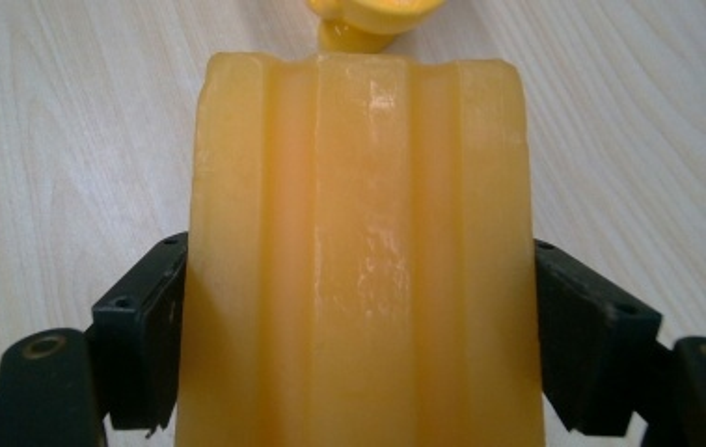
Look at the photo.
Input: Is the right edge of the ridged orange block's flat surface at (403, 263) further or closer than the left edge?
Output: Further
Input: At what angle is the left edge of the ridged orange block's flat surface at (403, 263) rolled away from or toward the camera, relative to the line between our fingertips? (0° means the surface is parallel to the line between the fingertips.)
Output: 2° toward the camera
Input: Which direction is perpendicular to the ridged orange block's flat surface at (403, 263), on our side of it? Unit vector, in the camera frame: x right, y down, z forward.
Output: [0.15, -0.16, -0.98]
